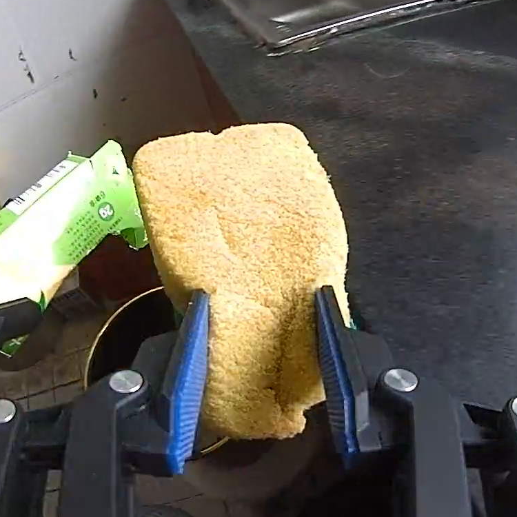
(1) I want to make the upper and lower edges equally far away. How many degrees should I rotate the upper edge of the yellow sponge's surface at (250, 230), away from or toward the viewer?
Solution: Turn it 26 degrees toward the viewer
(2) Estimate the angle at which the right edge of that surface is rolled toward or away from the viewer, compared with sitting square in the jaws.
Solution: 3 degrees away
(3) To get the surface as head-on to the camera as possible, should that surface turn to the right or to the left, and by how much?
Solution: Turn it 2 degrees left
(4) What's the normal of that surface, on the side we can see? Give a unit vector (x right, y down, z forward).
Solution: x=0.05, y=-0.38, z=-0.93
